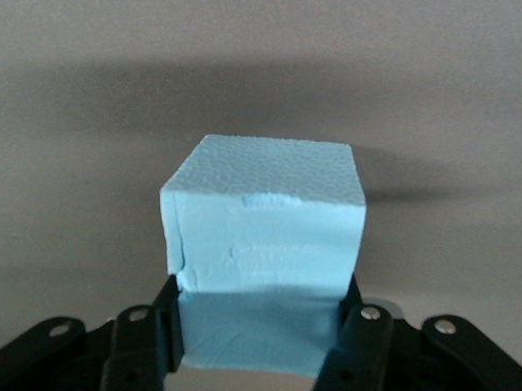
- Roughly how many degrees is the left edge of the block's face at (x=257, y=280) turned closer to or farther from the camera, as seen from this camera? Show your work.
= Normal (right, down, forward): [-0.08, 0.40, -0.91]
Result: farther by 6°
